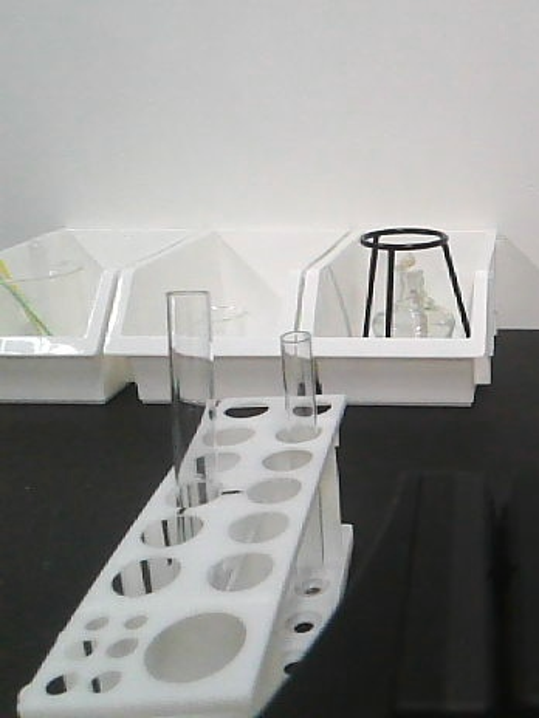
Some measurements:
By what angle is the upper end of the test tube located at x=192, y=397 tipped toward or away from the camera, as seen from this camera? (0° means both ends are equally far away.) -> Toward by 6 degrees.
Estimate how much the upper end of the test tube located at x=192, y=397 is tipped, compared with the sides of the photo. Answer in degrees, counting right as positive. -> -1
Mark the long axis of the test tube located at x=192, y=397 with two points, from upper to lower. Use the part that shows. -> x=190, y=291 and x=194, y=505
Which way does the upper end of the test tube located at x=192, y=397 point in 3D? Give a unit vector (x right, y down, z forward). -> (-0.03, -1.00, -0.07)
